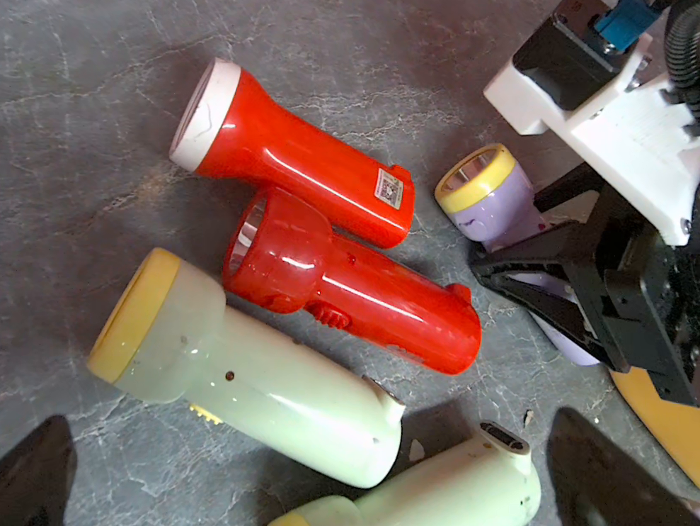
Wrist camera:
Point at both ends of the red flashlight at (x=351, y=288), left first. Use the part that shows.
(x=236, y=231) and (x=478, y=352)
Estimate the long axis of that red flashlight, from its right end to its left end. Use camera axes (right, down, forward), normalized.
(-0.80, -0.38, -0.47)
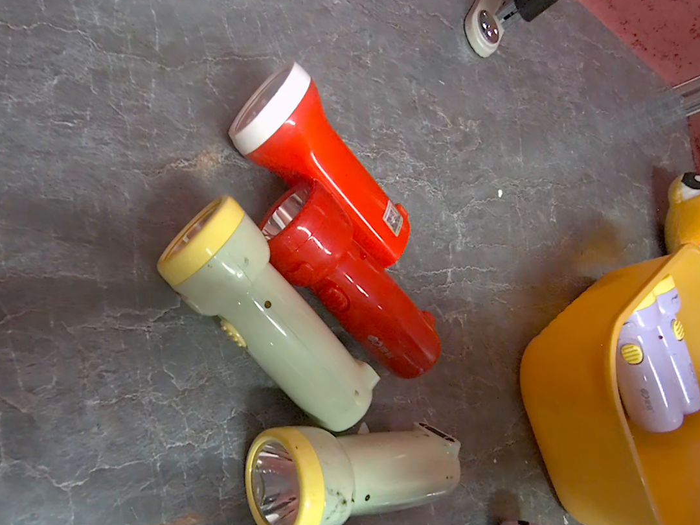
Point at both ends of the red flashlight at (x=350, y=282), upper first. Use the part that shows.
(x=275, y=204) and (x=432, y=366)
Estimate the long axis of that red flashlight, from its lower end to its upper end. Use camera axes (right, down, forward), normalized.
(-0.59, -0.61, -0.52)
